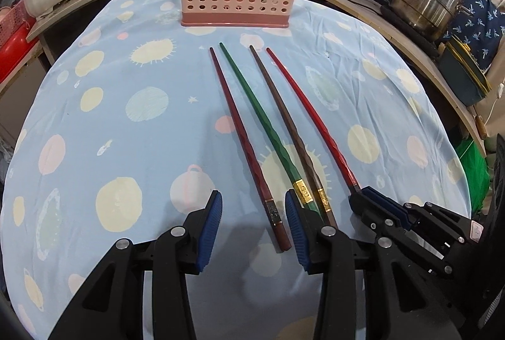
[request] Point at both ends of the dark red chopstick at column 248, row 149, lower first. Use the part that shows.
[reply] column 286, row 250 and column 210, row 47
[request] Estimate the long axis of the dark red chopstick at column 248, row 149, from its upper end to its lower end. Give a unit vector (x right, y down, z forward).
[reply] x=0.33, y=0.88, z=-0.34
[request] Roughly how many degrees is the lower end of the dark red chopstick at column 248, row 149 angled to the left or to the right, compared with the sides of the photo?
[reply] Right by 21 degrees.
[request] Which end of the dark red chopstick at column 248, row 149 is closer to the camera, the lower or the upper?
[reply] Lower.
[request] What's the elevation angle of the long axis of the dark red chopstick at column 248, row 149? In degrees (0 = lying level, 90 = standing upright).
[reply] 2 degrees.
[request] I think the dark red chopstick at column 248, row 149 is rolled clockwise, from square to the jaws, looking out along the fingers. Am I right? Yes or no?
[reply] No.
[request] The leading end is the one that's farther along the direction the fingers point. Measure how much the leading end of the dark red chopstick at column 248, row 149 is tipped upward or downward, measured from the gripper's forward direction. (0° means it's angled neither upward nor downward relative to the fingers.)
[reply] Up by 46 degrees.
